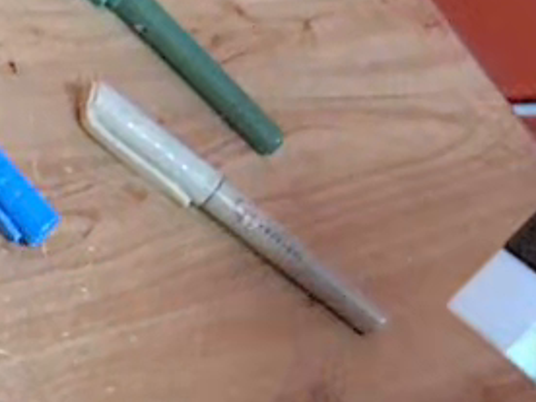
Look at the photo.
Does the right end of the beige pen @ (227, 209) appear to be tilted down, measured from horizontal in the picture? Yes
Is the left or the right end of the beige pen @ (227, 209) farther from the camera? Right
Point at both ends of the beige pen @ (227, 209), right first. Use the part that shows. (381, 330) and (81, 95)
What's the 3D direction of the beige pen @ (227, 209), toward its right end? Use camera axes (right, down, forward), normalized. x=0.74, y=0.60, z=0.29
